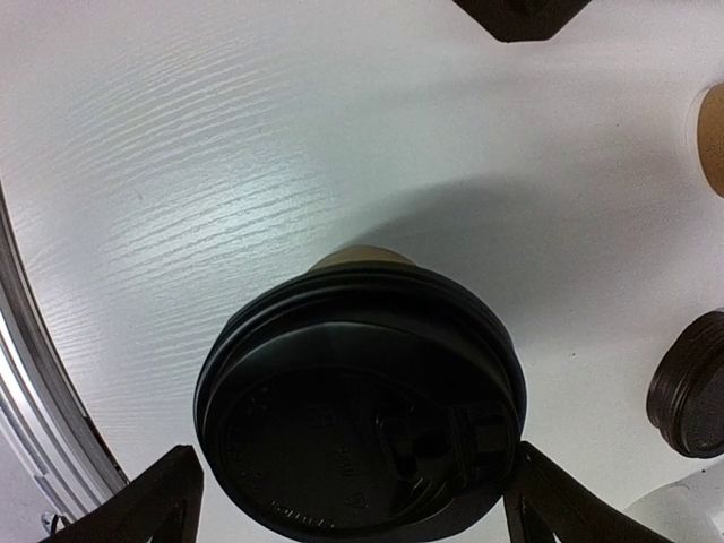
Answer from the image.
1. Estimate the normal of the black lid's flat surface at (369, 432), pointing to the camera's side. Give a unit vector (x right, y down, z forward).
(-0.03, 0.20, -0.98)
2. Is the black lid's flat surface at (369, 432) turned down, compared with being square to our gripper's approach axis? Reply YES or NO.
NO
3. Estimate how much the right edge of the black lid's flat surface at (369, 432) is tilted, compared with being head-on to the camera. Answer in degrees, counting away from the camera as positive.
-1
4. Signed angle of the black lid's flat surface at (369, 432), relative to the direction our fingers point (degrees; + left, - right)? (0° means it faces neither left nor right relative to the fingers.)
3
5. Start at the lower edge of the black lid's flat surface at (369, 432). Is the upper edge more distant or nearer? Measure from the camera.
Nearer.
